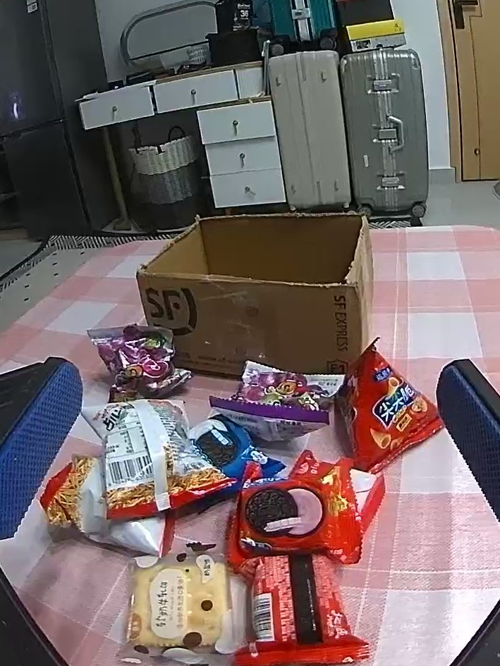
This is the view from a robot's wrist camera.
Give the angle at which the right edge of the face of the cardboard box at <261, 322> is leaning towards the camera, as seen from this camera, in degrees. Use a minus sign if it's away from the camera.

22

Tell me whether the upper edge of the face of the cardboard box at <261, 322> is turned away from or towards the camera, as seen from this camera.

Towards.

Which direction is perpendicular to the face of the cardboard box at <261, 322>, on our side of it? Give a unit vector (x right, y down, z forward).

(-0.35, 0.55, -0.76)

